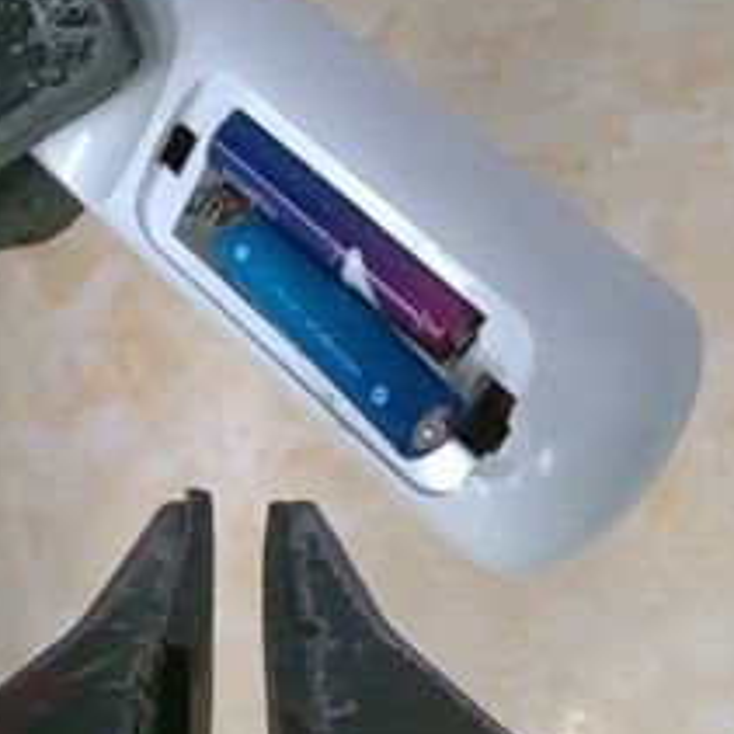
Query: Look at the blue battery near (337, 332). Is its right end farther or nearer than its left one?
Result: Nearer.
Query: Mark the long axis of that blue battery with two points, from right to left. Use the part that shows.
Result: (449, 440) and (226, 225)
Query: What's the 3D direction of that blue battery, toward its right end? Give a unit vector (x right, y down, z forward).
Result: (0.68, 0.65, -0.35)
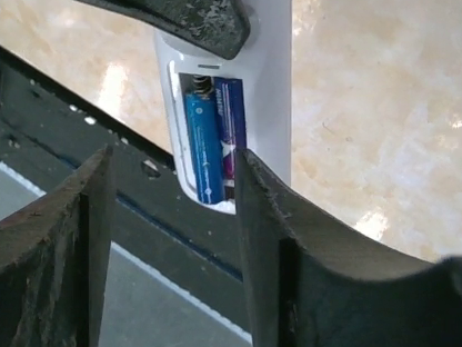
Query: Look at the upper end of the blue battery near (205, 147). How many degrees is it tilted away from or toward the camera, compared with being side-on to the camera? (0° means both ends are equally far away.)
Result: 34° toward the camera.
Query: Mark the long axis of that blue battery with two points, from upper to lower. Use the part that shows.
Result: (199, 92) and (211, 203)
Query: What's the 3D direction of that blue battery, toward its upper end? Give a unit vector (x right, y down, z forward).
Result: (-0.06, -0.79, -0.61)
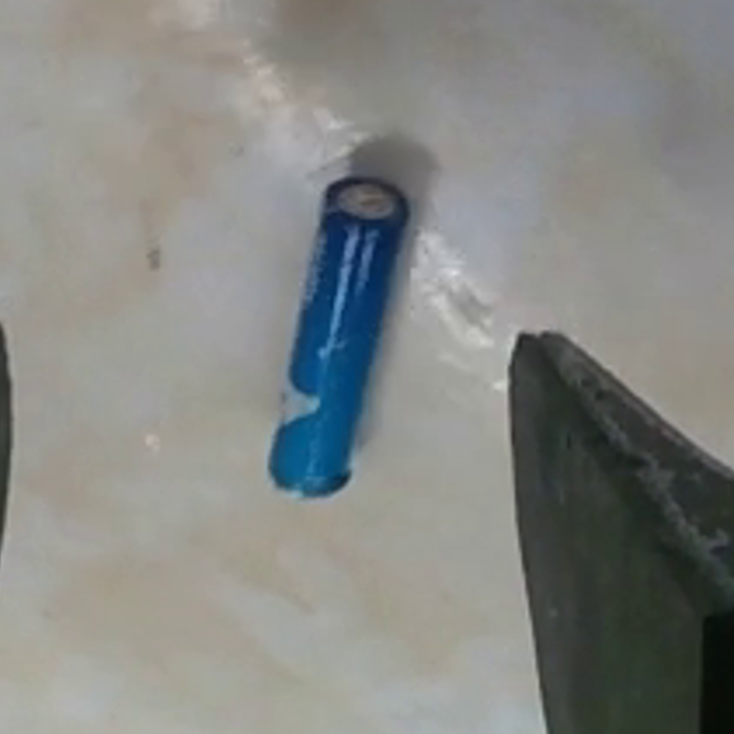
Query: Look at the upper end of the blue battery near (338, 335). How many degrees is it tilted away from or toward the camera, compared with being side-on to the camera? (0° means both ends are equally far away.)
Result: 30° toward the camera.
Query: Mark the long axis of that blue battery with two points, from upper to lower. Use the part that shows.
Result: (374, 178) and (302, 495)
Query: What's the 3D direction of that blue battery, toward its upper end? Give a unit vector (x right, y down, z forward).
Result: (0.20, -0.83, -0.51)
